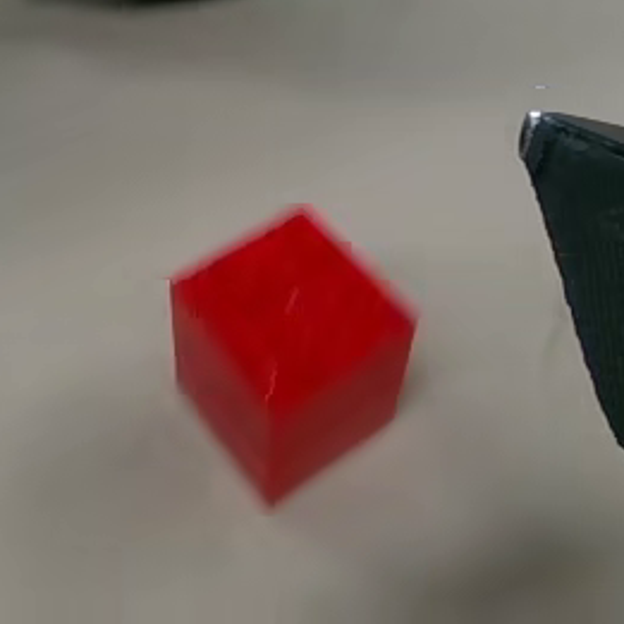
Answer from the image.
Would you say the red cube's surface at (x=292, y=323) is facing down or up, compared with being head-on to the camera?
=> Up.
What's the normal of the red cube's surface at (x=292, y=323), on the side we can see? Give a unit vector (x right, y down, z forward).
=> (0.05, -0.54, -0.84)
